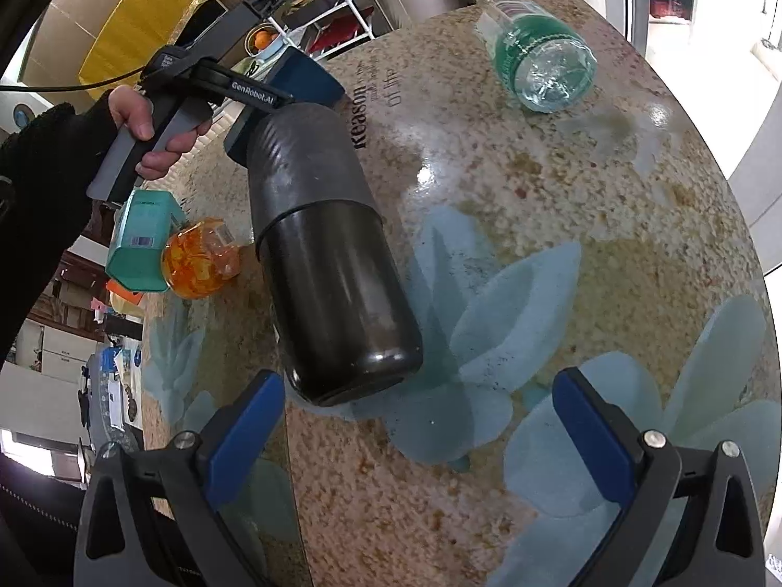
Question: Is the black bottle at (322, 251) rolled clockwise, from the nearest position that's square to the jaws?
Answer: nope

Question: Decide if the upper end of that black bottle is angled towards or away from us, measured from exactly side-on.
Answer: away from us

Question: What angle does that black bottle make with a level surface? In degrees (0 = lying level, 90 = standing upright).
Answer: 5 degrees

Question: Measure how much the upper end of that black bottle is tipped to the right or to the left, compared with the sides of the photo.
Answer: to the left by 14 degrees

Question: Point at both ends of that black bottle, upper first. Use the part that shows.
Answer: (292, 104) and (365, 395)

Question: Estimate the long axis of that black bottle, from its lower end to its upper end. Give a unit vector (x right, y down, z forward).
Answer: x=-0.32, y=-0.90, z=0.30

